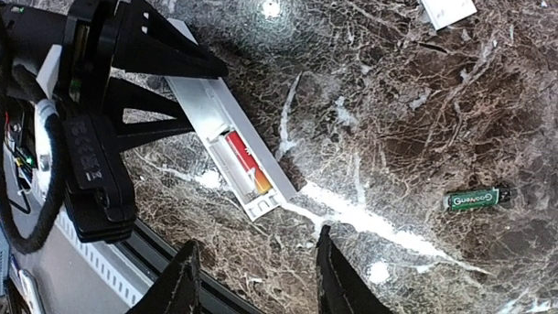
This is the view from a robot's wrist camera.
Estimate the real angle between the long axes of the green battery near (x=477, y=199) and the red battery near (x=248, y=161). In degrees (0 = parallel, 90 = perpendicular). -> 63°.
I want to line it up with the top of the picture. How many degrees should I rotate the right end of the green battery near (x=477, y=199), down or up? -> Turn it down by 9°.
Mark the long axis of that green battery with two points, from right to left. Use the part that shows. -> (x=511, y=193) and (x=444, y=203)
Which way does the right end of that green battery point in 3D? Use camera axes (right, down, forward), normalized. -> [0.93, -0.06, -0.37]
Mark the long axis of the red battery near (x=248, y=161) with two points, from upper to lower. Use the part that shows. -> (x=229, y=132) and (x=266, y=191)
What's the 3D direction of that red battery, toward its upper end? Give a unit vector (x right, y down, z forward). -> [-0.54, -0.84, 0.02]
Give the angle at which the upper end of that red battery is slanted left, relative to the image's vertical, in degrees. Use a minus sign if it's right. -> 32
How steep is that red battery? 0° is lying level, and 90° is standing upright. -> 2°.
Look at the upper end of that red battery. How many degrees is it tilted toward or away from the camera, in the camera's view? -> Away from the camera by 3°.
